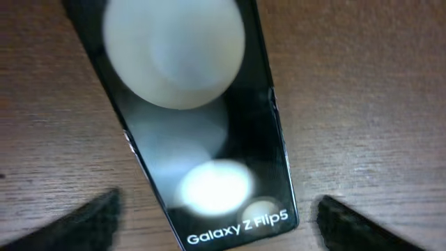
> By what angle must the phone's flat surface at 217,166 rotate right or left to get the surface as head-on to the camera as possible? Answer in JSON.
{"turn": "left", "degrees": 3}
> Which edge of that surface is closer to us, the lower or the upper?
the upper edge
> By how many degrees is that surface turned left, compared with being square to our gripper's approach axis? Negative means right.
-4
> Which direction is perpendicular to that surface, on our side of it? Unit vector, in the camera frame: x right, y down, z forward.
[0.06, 0.34, -0.94]
